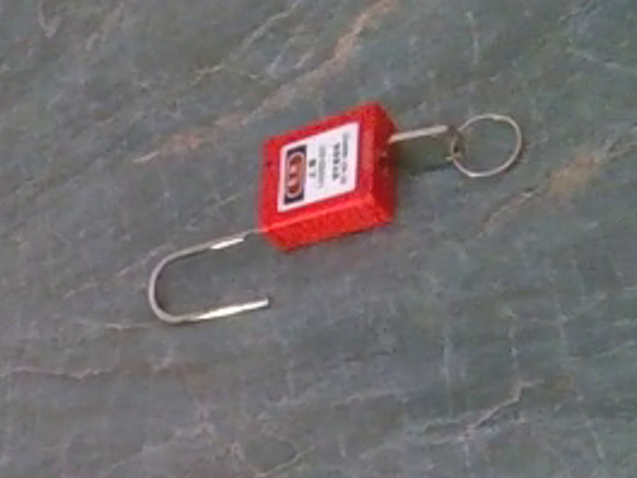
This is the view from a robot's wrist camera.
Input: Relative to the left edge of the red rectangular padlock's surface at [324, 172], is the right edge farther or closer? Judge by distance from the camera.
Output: closer
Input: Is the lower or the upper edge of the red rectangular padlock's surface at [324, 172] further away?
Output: upper
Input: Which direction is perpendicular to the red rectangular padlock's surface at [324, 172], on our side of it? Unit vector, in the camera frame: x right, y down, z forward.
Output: (-0.44, -0.41, -0.80)
